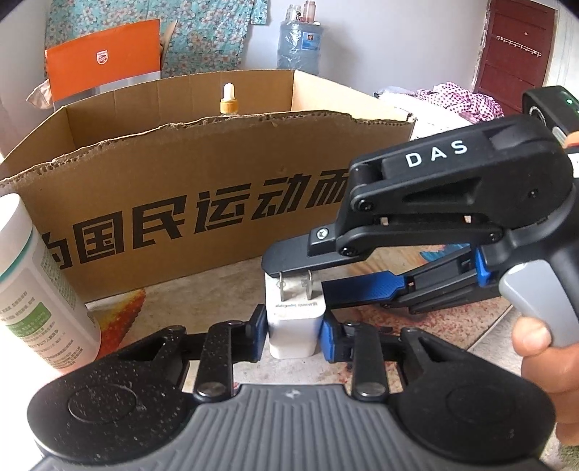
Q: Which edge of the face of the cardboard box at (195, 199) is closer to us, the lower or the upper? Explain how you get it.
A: Normal (right, down, forward): [0.42, 0.65, -0.63]
Result: Upper.
